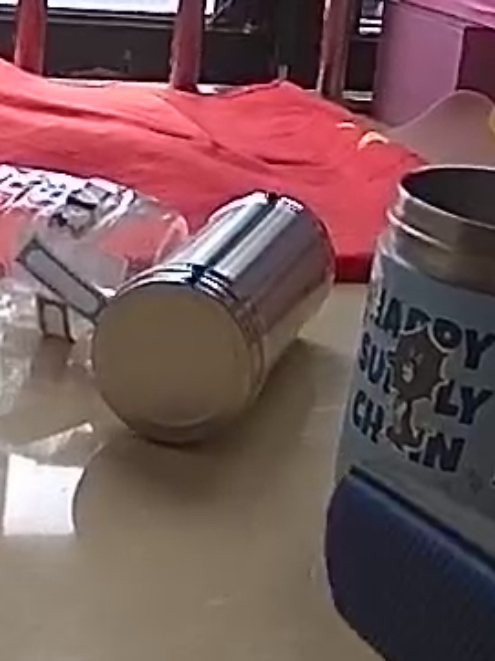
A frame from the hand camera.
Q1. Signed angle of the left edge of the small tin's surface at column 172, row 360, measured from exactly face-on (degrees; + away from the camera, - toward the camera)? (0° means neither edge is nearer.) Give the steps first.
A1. Normal (right, down, forward): (-0.23, 0.27, -0.94)
Result: 17

